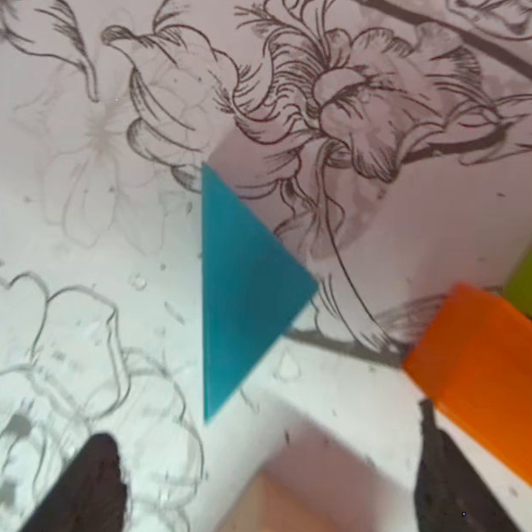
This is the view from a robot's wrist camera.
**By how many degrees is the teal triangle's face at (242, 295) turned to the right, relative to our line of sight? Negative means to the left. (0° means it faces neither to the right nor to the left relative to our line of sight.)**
1

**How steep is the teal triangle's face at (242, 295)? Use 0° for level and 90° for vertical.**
2 degrees

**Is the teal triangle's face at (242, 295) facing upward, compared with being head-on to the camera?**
no

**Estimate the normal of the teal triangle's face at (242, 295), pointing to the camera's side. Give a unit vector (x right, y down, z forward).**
x=0.06, y=0.15, z=-0.99

